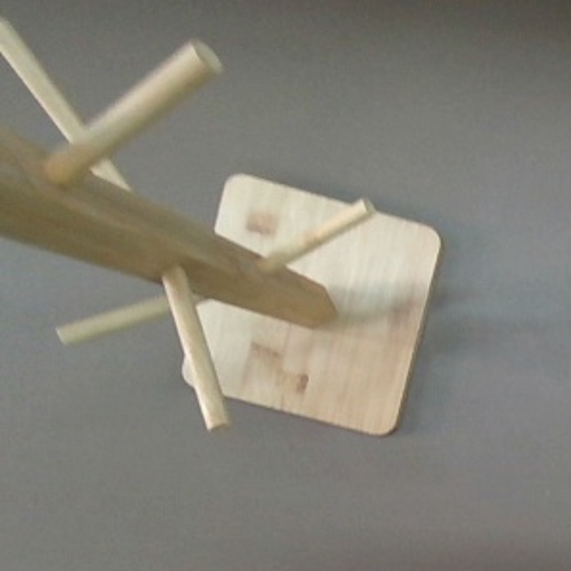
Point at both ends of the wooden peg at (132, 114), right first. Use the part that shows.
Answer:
(211, 51) and (49, 179)
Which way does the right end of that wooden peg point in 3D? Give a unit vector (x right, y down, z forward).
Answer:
[0.69, -0.48, -0.55]
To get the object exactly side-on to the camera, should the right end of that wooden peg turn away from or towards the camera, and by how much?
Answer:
Turn it 34 deg away from the camera
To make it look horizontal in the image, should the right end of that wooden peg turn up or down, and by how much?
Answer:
Turn it 38 deg down
